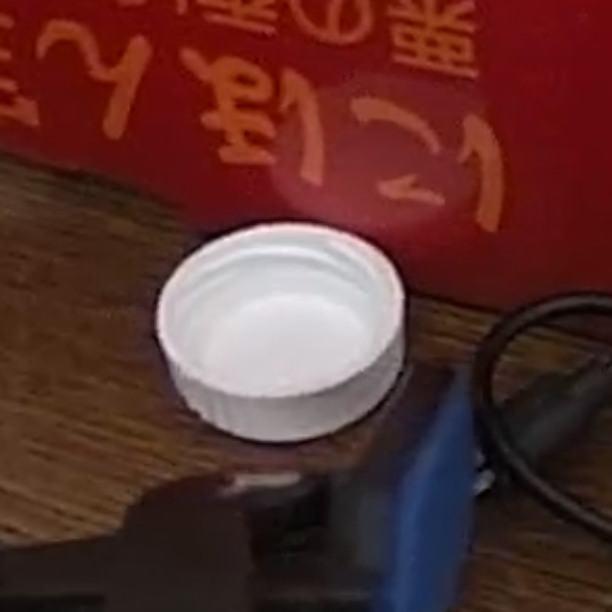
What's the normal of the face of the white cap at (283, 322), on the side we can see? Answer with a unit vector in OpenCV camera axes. [-0.14, -0.63, -0.76]
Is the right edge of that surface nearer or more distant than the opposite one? nearer
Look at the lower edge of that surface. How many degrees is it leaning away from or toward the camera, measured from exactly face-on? 39° toward the camera
